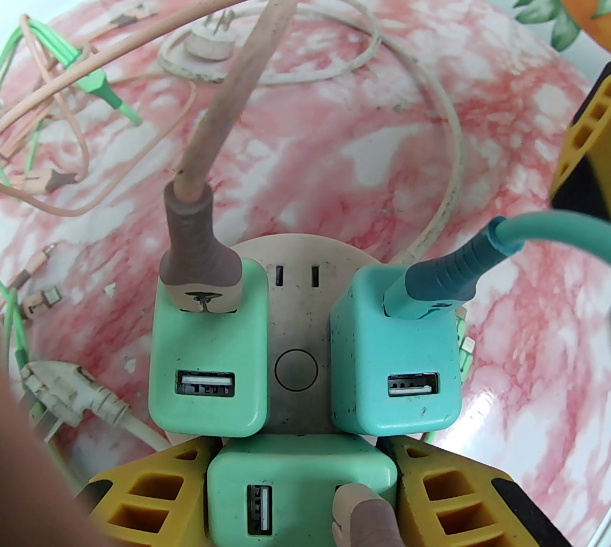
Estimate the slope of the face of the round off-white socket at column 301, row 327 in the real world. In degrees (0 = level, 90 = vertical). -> 4 degrees
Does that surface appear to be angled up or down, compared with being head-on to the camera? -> up
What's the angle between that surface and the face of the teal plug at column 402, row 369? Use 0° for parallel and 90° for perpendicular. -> 3 degrees
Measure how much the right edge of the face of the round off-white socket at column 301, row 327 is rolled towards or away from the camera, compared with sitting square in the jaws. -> 2 degrees towards
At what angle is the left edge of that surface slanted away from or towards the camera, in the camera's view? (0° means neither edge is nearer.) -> 1 degree towards
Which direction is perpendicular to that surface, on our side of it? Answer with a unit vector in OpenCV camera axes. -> [0.02, -0.37, -0.93]
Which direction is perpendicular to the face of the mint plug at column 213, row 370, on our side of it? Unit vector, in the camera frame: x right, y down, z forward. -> [0.09, -0.36, -0.93]
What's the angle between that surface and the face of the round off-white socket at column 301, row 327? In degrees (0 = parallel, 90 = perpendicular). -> 4 degrees
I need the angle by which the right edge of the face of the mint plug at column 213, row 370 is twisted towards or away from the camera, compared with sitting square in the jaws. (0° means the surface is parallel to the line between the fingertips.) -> 1 degree away
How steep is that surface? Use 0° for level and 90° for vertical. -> 0 degrees
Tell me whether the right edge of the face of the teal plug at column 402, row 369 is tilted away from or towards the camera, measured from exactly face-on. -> away
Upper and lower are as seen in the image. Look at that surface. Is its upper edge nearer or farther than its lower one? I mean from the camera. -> farther
